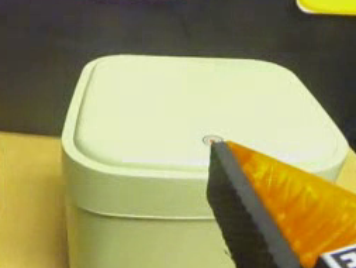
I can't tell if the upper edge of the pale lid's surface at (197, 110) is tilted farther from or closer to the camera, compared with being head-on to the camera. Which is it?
Farther.
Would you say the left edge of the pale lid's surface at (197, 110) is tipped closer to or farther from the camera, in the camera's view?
Closer.
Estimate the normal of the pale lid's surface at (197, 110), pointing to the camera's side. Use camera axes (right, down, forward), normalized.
[0.10, -0.81, -0.58]
